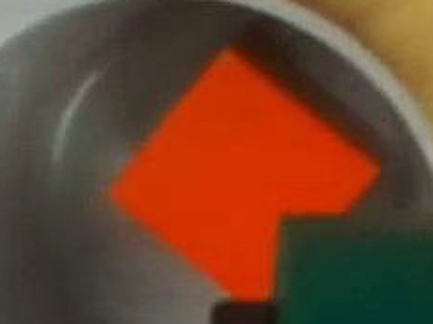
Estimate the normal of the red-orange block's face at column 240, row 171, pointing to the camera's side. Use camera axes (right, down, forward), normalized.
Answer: [-0.09, 0.23, -0.97]
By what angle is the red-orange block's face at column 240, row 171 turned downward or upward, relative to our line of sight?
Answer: Down by 14°.
